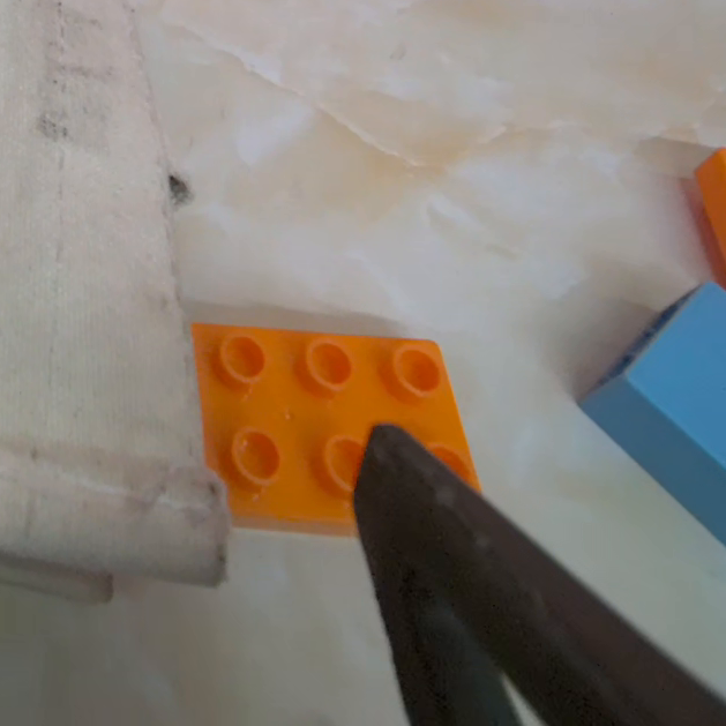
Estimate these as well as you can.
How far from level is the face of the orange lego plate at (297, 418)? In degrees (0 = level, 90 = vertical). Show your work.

Normal (right, down, forward): x=0.34, y=-0.30, z=-0.89
Up: x=0.34, y=-0.36, z=-0.87
Result: 4 degrees

